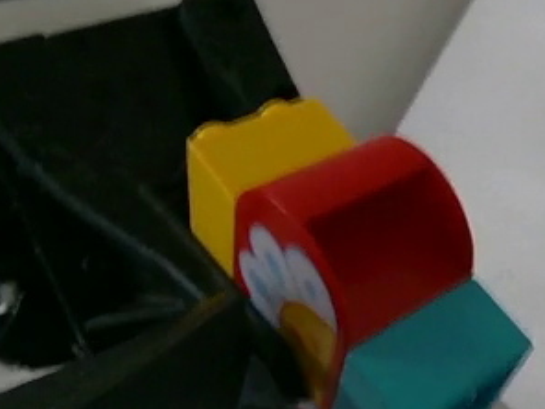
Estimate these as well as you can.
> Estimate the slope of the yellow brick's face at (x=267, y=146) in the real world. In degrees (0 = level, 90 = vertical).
59°
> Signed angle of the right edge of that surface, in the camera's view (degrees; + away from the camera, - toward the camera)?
2
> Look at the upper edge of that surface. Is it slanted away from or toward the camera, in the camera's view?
away
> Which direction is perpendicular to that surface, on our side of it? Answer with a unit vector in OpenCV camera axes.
(0.02, -0.66, -0.75)
